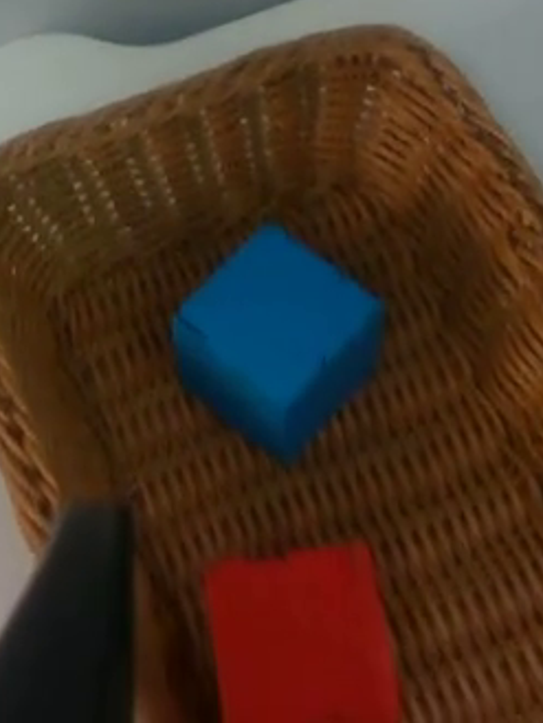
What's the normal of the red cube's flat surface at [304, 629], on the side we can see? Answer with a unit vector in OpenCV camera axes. [0.01, -0.42, -0.91]
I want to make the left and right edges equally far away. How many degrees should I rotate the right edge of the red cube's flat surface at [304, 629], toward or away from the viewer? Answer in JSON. {"turn": "toward", "degrees": 2}
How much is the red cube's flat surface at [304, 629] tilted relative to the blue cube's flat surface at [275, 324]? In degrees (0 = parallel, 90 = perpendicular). 0°
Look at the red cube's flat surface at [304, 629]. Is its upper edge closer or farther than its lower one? farther
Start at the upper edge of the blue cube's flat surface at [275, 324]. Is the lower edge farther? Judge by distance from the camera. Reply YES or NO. NO
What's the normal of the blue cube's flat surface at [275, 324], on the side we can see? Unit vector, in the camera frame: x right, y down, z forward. [0.00, -0.42, -0.91]
